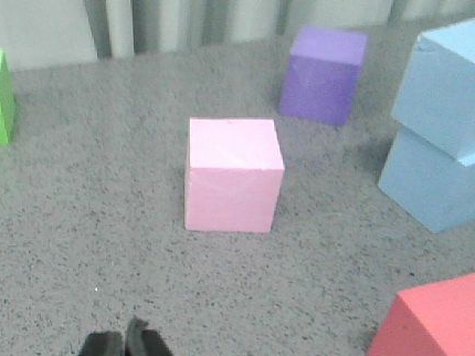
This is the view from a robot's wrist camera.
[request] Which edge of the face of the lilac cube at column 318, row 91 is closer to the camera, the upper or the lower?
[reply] the upper edge
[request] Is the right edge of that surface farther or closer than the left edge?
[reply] closer
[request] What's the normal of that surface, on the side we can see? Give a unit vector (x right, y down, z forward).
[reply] (-0.27, 0.58, -0.77)
